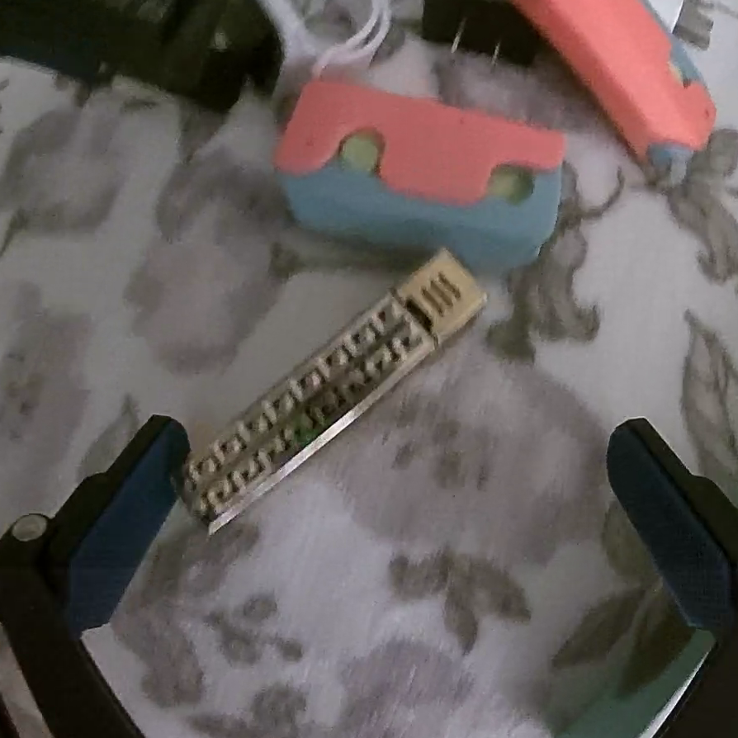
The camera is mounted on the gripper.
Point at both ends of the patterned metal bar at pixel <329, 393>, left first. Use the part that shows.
<188, 509> and <469, 272>
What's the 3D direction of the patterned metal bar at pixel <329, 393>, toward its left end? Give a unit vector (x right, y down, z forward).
x=-0.76, y=0.65, z=-0.05
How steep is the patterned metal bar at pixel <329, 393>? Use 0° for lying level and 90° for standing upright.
0 degrees
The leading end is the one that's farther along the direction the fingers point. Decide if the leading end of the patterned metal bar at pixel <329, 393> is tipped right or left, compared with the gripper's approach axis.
right
